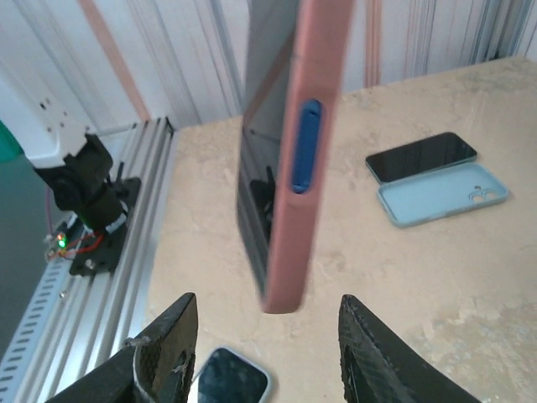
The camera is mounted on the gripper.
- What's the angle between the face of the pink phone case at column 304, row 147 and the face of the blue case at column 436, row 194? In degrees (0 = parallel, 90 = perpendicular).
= 65°
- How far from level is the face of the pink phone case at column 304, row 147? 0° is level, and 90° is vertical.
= 67°
